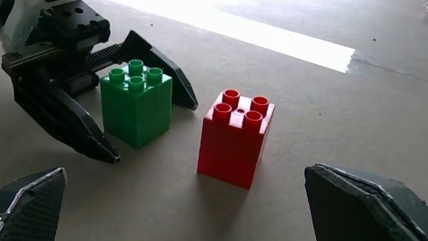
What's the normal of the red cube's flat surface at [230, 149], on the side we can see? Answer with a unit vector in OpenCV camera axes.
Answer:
(-0.31, 0.46, -0.83)
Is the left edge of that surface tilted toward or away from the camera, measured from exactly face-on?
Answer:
Away.
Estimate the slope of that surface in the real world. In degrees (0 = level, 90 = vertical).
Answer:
84°.
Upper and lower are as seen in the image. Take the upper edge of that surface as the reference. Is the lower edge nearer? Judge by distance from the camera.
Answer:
No.
